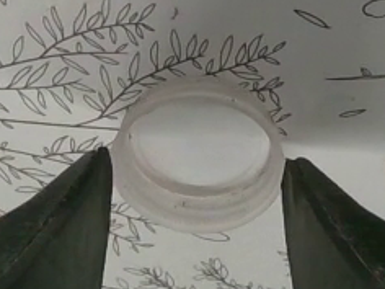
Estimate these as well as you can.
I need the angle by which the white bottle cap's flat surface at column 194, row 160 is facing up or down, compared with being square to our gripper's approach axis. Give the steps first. Normal (right, down, forward): x=-0.16, y=0.61, z=-0.78
Fingers: x=0.02, y=-0.82, z=0.57
Result: 17° up
